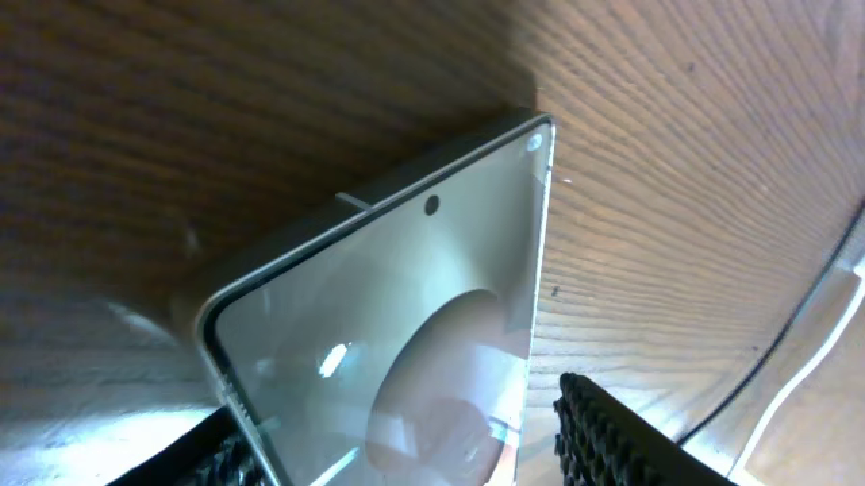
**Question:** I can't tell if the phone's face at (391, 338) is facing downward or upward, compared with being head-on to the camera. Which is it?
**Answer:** down

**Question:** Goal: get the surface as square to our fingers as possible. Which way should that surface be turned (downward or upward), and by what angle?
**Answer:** turn it up by 2°

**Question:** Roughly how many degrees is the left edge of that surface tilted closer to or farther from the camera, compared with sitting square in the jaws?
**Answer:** closer by 41°

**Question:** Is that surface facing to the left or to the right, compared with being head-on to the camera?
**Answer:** right

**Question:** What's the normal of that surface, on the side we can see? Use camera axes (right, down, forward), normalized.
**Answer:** [0.65, 0.37, -0.67]

